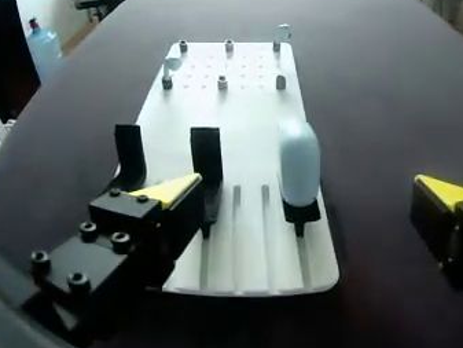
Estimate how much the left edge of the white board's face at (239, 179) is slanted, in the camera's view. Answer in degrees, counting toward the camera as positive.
-5
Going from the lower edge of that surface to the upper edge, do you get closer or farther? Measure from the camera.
farther
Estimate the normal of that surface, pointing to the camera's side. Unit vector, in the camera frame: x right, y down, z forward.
[-0.08, -0.61, -0.79]
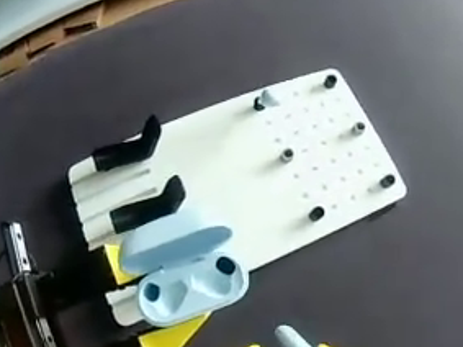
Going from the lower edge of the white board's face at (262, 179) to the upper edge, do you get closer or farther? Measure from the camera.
farther
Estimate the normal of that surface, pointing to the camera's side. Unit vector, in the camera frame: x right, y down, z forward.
[0.00, -0.35, -0.94]
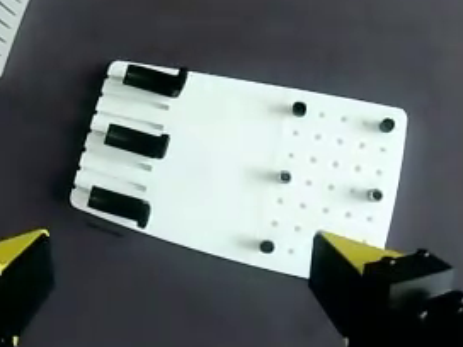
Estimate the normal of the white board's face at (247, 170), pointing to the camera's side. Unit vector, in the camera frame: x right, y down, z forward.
[-0.17, -0.10, -0.98]
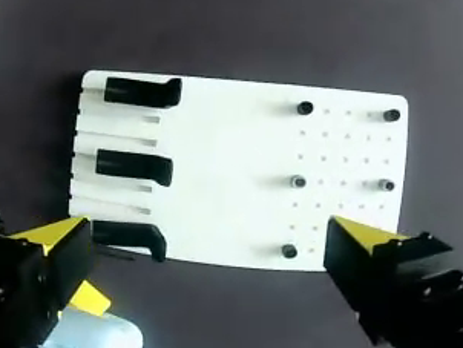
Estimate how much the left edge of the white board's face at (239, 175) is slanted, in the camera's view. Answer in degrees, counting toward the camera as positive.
0
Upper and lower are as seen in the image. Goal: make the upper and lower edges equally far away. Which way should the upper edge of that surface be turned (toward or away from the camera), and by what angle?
turn it 5° away from the camera
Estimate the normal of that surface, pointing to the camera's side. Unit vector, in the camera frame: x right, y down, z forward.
[-0.03, 0.08, -1.00]
